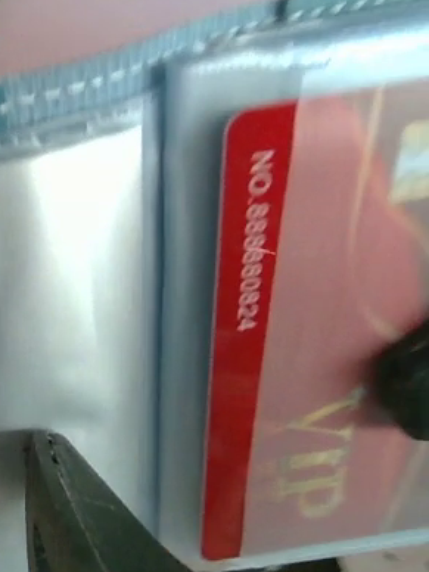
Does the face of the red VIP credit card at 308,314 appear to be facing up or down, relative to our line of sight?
Down

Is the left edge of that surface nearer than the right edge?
Yep

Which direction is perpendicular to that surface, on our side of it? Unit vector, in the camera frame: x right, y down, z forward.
(0.41, 0.48, -0.78)

